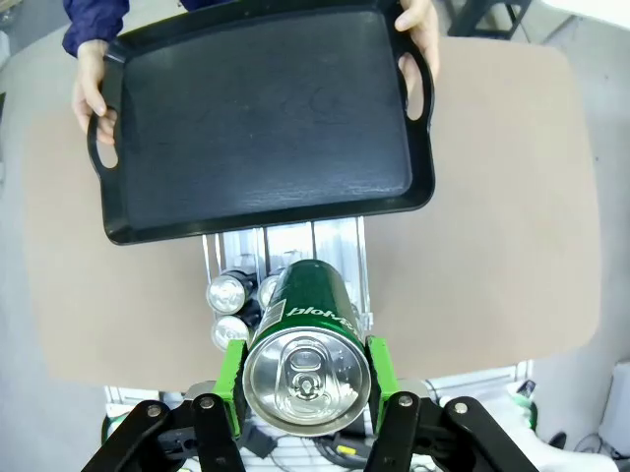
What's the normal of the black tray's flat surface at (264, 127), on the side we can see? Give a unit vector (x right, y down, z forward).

(-0.06, 0.03, -1.00)

